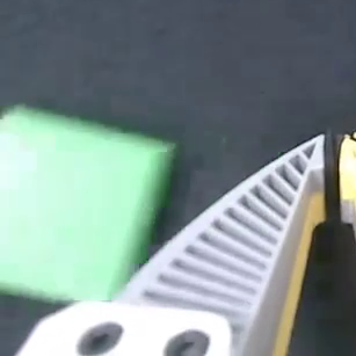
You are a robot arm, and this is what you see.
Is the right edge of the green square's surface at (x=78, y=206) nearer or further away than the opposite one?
Nearer.

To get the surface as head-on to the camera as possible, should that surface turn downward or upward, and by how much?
Turn it down by 3°.

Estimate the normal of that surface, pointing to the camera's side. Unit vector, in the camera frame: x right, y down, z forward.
[-0.17, -0.09, -0.98]

